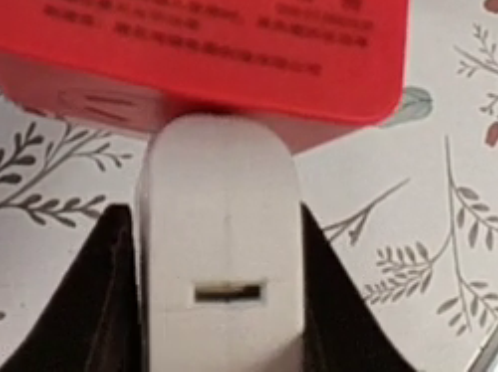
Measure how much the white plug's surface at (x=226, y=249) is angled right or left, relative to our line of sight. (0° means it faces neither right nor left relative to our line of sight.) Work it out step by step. Normal (right, down, forward): x=0.15, y=-0.11, z=-0.98
Result: 7° right
